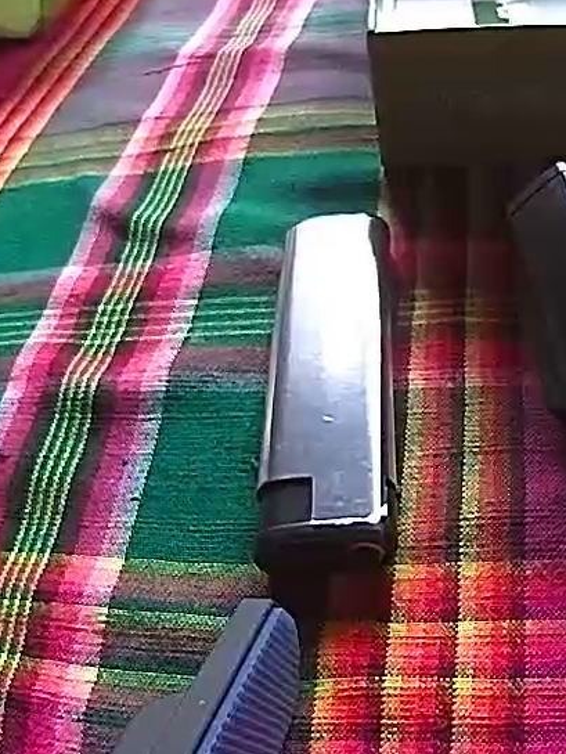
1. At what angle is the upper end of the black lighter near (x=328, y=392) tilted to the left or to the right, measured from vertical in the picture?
0°
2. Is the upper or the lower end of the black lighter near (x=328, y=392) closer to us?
lower
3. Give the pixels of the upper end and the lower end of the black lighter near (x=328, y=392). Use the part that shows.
(x=331, y=212) and (x=331, y=572)
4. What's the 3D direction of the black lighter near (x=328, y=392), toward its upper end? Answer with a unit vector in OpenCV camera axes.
x=0.04, y=-0.75, z=0.66
